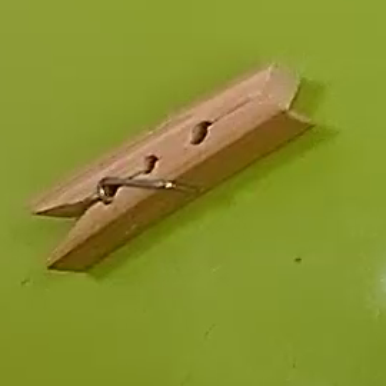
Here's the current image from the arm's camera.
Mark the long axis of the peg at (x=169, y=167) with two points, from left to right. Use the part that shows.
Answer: (x=39, y=253) and (x=302, y=88)
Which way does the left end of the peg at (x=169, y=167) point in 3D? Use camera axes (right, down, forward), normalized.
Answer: x=-0.77, y=0.44, z=0.47
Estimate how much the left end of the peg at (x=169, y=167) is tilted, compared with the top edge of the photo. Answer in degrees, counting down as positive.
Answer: 32
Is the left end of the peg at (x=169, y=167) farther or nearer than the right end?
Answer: Farther
